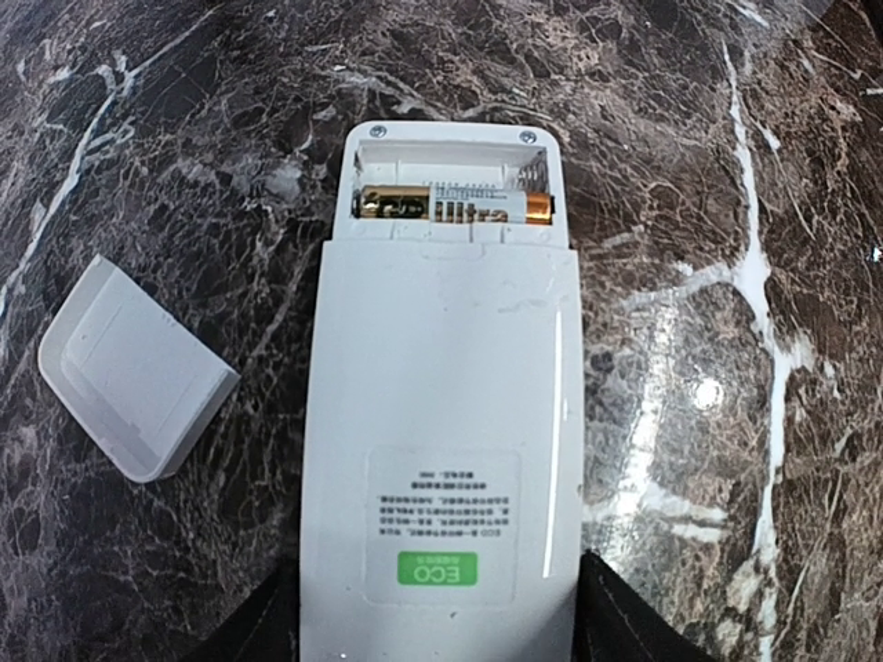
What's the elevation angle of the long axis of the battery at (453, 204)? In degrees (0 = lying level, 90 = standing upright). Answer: 5°
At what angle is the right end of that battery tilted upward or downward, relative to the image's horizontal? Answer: down by 2°
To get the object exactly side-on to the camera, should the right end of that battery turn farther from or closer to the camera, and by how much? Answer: turn it farther from the camera by 5°
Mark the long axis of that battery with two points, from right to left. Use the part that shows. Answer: (553, 210) and (353, 201)
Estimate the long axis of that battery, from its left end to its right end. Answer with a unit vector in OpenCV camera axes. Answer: (0.99, 0.07, -0.09)
